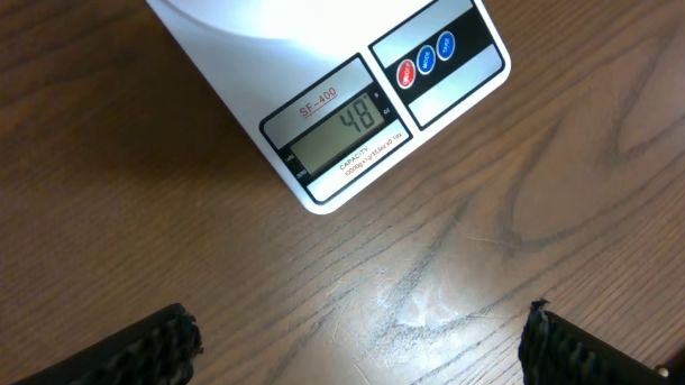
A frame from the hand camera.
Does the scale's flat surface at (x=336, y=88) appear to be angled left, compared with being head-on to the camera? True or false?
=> False.
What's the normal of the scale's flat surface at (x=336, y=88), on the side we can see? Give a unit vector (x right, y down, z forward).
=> x=0.18, y=0.11, z=-0.98
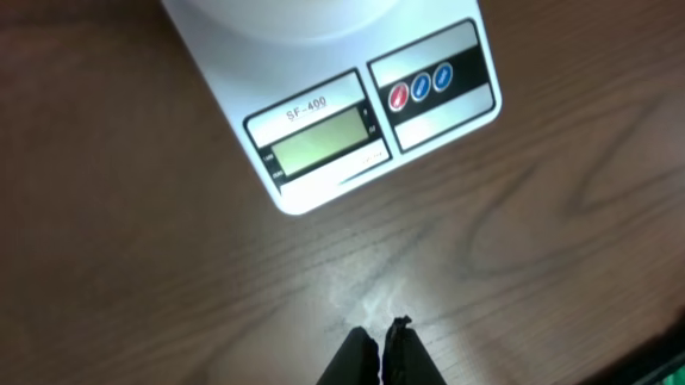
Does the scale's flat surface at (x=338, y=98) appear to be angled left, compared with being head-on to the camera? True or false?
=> False.
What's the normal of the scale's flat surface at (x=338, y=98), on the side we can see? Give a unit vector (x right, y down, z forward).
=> x=0.18, y=0.26, z=-0.95
